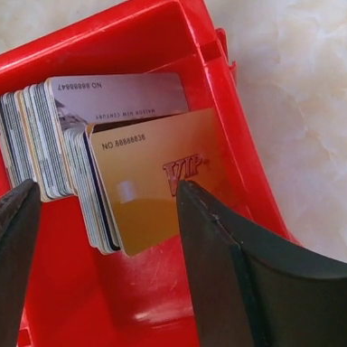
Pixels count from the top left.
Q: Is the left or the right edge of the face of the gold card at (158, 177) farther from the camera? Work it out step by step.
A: Normal (right, down, forward): x=0.64, y=-0.17, z=-0.75
Result: Right
